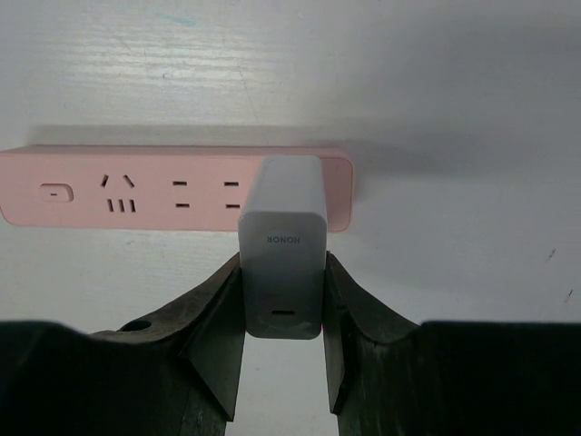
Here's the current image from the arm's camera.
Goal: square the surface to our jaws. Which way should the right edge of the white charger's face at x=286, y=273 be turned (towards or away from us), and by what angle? 0°.
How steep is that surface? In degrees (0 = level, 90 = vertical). 2°.
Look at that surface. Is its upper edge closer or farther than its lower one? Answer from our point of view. Closer.
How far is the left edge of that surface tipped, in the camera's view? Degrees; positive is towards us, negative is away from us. -3
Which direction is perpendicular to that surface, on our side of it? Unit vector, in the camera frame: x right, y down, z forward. (-0.03, 0.37, -0.93)
